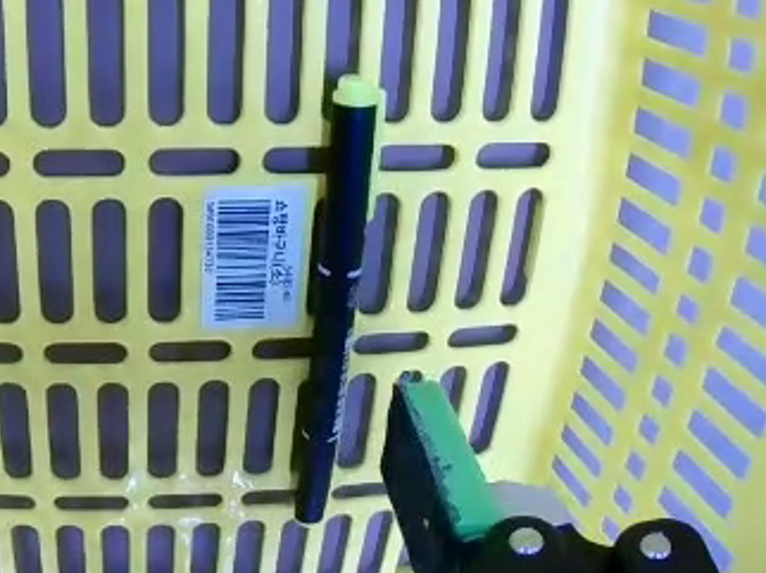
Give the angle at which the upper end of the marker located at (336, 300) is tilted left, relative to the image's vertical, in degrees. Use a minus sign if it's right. -6
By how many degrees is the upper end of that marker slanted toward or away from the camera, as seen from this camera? 32 deg toward
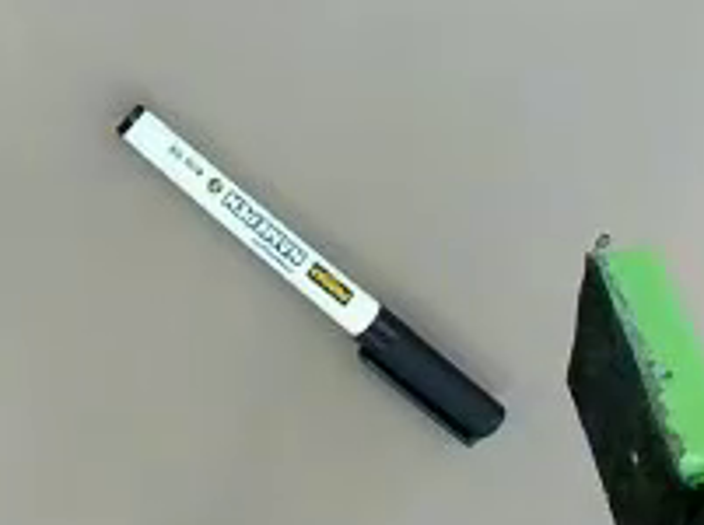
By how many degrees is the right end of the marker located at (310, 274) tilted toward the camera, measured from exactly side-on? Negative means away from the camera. -12
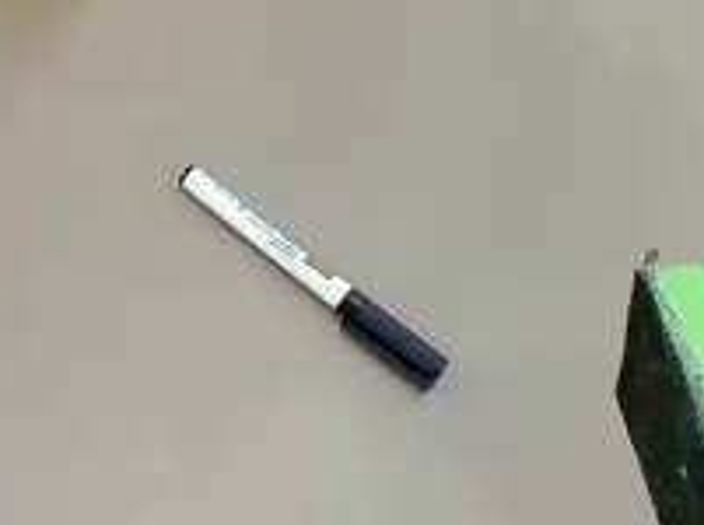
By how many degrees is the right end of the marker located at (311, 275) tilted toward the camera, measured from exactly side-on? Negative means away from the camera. 14
